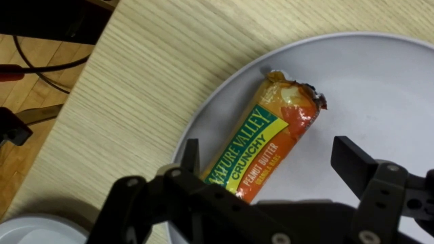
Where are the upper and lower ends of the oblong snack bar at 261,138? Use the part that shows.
302,80 and 221,195
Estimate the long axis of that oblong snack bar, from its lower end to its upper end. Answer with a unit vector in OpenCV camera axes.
(0.55, -0.82, -0.17)
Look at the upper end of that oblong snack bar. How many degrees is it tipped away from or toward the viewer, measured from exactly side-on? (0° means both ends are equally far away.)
8° toward
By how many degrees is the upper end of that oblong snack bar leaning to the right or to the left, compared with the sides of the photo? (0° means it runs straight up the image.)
35° right
